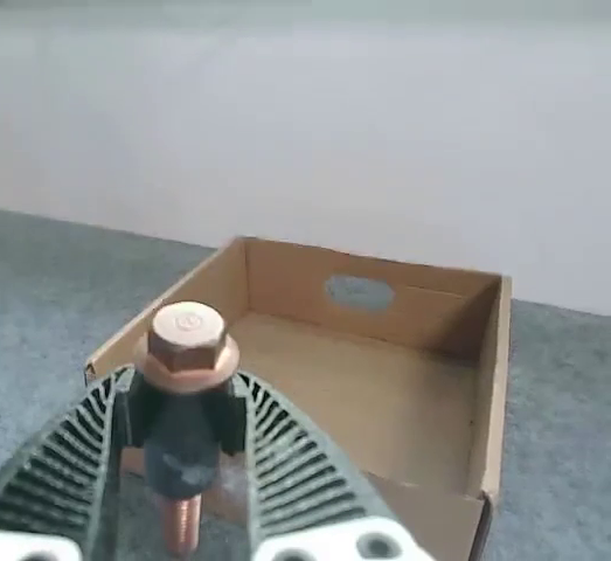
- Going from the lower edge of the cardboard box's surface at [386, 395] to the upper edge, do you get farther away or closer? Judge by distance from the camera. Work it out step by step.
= Normal (right, down, forward): [0.01, -0.89, -0.46]
Result: Farther away
